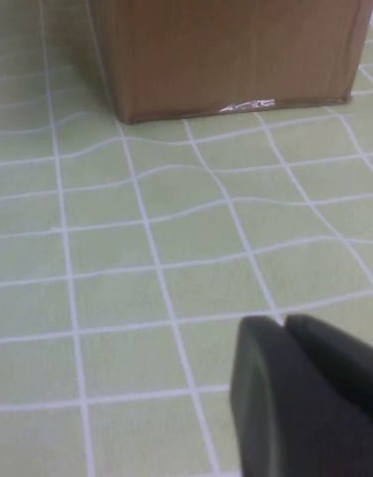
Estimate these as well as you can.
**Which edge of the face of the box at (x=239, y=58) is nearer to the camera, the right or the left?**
left

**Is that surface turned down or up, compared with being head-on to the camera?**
down

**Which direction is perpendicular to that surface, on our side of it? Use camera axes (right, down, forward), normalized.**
x=0.16, y=0.63, z=-0.76

